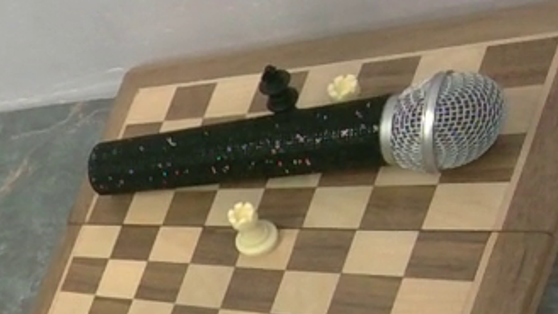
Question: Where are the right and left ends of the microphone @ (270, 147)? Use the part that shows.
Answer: (504, 114) and (88, 172)

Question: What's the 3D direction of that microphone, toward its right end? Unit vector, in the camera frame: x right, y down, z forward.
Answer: [0.91, -0.05, -0.41]

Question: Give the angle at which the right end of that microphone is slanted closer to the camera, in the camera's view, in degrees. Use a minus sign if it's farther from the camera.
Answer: 25

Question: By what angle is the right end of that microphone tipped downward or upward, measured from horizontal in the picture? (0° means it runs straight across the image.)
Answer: 8° up

